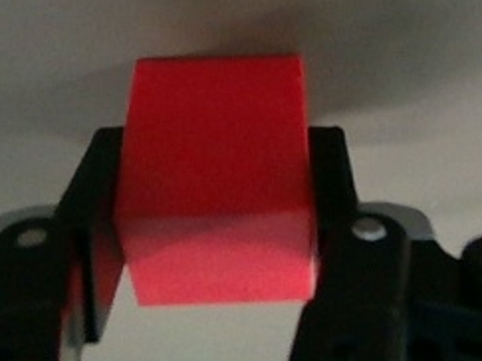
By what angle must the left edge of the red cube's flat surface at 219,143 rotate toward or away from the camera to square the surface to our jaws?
Turn it toward the camera by 1 degree
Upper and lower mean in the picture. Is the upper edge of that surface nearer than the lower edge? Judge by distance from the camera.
No
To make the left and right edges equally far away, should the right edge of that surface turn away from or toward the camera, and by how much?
Turn it away from the camera by 5 degrees
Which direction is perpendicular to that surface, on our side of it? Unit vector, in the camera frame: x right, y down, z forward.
x=-0.05, y=-0.54, z=-0.84
